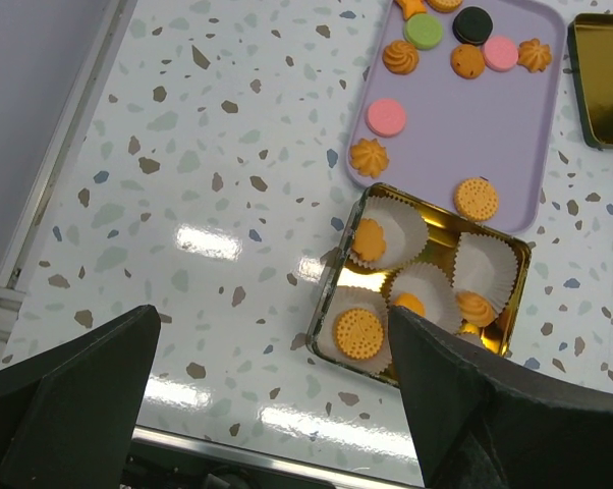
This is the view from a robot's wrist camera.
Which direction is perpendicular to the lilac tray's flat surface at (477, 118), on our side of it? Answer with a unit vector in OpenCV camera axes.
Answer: [0.14, -0.20, -0.97]
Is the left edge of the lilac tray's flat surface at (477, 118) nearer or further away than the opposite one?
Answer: Nearer
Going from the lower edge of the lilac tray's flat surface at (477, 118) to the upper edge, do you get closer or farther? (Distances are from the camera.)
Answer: Farther
